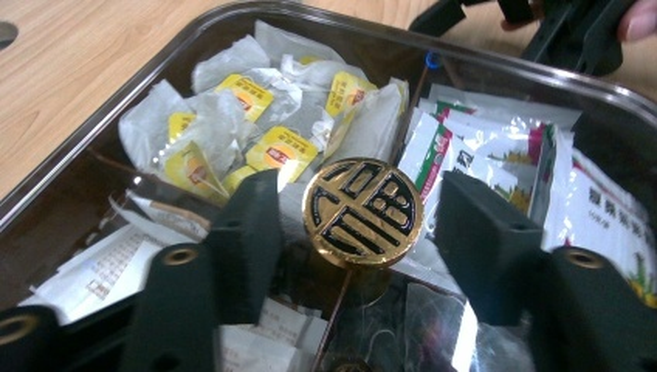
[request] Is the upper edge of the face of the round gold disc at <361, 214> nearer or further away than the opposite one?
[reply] Further away.
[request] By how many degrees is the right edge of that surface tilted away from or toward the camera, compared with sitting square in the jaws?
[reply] 0 deg.
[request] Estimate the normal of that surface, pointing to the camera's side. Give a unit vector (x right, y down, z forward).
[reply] (0.00, -0.51, -0.86)
